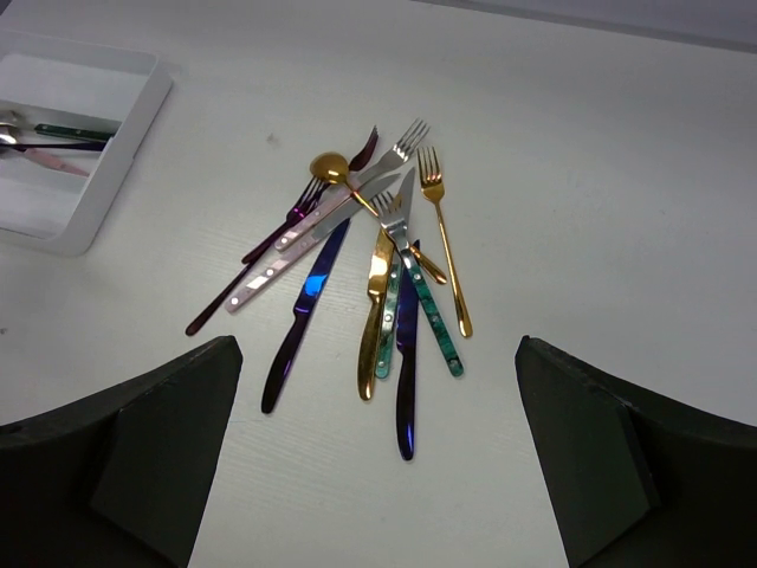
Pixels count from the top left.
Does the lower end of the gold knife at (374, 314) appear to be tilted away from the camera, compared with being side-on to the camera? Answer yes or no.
no
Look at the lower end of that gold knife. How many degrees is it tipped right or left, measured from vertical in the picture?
left by 8 deg
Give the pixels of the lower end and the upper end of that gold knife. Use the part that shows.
(362, 399) and (386, 231)
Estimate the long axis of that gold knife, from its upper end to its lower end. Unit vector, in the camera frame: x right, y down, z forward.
[-0.13, 0.94, -0.32]
